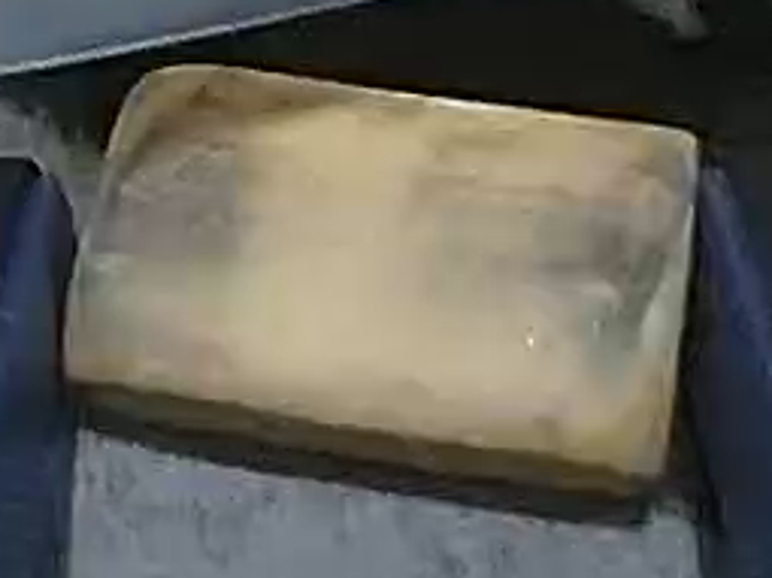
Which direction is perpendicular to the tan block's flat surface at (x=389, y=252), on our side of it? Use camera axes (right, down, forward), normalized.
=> (-0.04, -0.30, -0.95)
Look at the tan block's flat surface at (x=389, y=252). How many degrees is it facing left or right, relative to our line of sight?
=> 2° left.
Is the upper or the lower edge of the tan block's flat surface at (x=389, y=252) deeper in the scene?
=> Upper.
